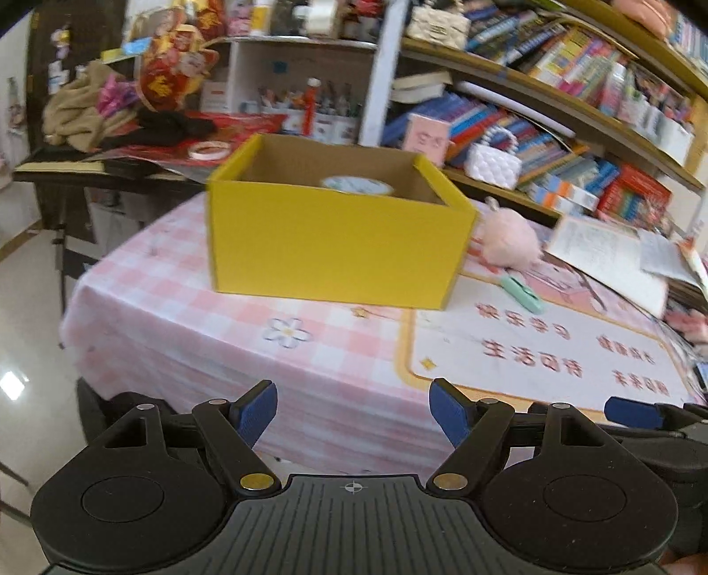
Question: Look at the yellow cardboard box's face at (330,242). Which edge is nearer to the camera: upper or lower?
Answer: the upper edge

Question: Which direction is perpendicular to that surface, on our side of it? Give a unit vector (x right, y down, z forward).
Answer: [0.07, 0.61, -0.79]

